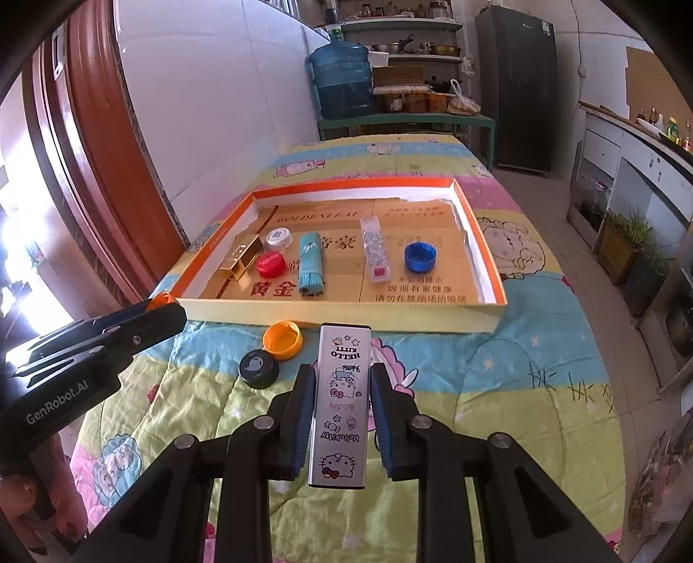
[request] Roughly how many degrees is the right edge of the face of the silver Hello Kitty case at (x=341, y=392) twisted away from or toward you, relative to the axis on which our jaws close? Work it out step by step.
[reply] Normal (right, down, forward): x=0.05, y=-0.59, z=-0.81
Line between the fingertips: x=1.00, y=0.00, z=0.01
Result: 2° away
